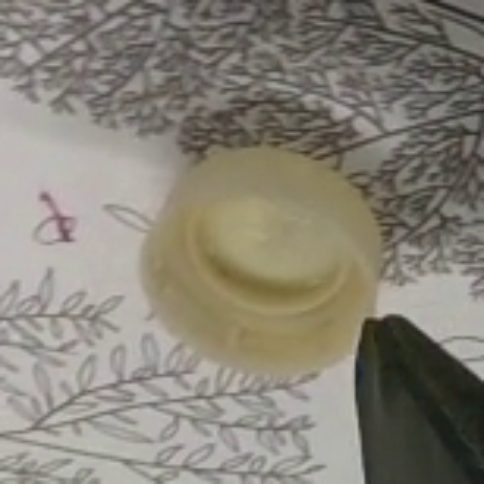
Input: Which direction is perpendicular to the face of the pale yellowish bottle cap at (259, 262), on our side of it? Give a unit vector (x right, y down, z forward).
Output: x=-0.11, y=0.22, z=-0.97
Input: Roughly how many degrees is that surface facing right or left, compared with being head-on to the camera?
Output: left by 6°
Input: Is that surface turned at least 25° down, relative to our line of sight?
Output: nope
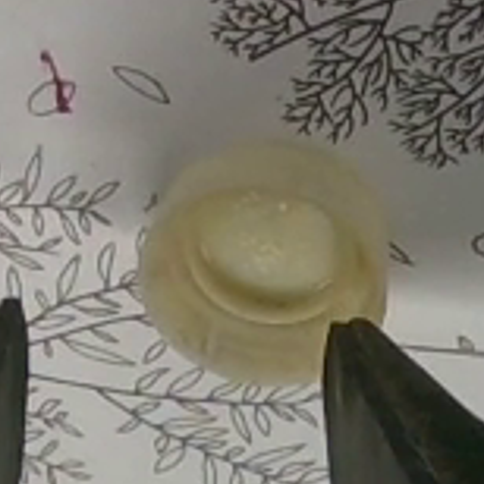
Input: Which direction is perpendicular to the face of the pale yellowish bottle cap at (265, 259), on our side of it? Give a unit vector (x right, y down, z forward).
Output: x=-0.12, y=0.36, z=-0.93
